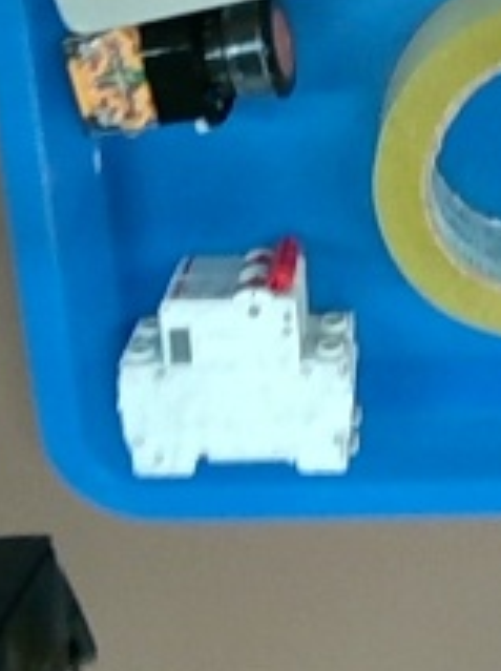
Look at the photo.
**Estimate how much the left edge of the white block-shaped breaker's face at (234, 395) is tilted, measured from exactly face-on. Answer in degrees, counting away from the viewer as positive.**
8

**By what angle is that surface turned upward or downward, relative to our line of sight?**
downward by 30°

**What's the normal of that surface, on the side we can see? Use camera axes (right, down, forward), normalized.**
[-0.11, 0.45, -0.88]

